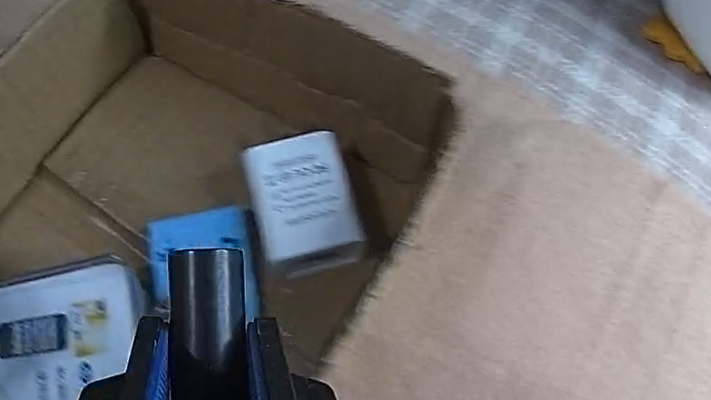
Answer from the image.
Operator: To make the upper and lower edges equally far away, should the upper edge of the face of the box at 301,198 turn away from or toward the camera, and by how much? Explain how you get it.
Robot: Normal (right, down, forward): x=0.04, y=-0.43, z=-0.90
Result: turn it 25 deg toward the camera
